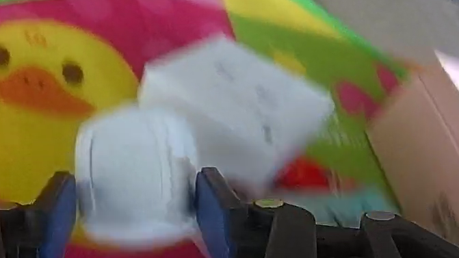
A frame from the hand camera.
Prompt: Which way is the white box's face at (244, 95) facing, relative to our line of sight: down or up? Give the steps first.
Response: Normal (right, down, forward): [0.32, -0.76, -0.57]
Result: Up.

